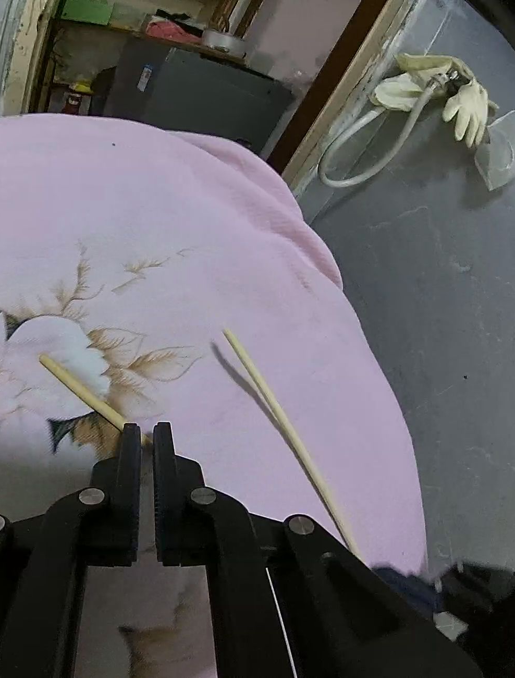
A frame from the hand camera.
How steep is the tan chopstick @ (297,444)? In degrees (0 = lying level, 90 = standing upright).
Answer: 1°
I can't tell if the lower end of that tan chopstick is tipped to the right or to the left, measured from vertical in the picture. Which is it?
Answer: right
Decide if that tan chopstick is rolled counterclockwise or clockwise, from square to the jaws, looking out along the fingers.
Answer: CCW
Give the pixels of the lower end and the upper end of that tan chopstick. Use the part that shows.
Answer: (358,561) and (224,329)
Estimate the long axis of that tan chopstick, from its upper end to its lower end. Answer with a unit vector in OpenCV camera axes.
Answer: [0.57, 0.81, -0.15]
